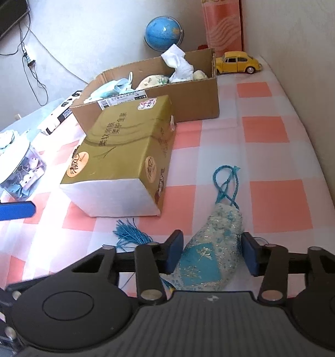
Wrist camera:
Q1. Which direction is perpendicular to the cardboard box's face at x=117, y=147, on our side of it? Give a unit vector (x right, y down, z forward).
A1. [-0.27, -0.61, -0.75]

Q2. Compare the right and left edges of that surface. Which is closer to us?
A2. Right.

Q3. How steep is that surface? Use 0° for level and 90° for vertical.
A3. 2 degrees.

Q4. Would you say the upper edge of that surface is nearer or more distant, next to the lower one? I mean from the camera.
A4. More distant.

